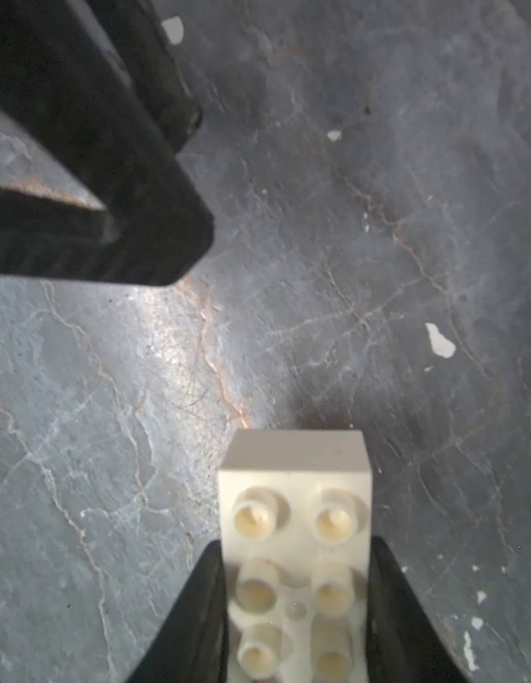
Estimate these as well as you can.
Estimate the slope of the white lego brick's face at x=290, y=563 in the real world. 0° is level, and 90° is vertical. 2 degrees
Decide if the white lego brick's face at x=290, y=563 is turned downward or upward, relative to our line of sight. down
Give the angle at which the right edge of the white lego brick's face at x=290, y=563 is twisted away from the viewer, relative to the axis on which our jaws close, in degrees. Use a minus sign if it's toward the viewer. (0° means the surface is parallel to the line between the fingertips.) -3
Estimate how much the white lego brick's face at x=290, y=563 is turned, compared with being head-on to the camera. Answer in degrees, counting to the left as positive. 5
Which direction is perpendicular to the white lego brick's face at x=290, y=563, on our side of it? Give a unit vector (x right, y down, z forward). (-0.14, 0.12, -0.98)
